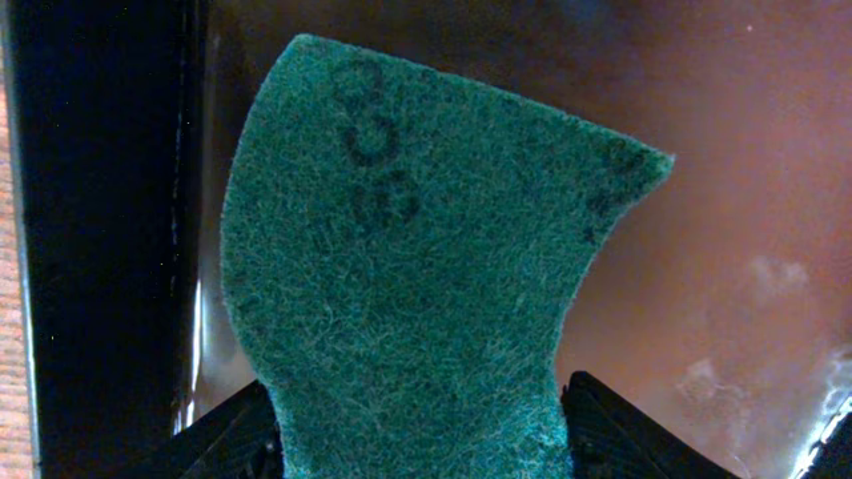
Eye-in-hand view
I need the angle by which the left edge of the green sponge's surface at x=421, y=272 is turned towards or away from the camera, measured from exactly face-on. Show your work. Normal (right, down, forward): x=0.02, y=0.19, z=-0.98
Result: Towards the camera by 1°.
